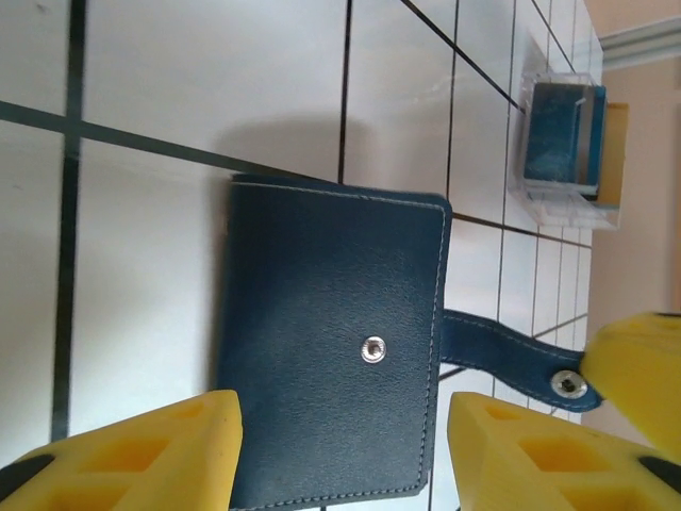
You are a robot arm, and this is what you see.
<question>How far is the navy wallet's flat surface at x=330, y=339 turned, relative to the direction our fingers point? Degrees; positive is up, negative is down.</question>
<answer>24</answer>
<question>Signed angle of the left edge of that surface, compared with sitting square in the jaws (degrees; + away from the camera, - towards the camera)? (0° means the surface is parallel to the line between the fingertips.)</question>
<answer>-17</answer>
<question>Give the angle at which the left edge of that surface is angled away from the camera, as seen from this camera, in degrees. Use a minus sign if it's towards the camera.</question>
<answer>-15</answer>
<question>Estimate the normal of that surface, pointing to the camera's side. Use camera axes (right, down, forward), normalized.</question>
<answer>[0.28, 0.04, -0.96]</answer>
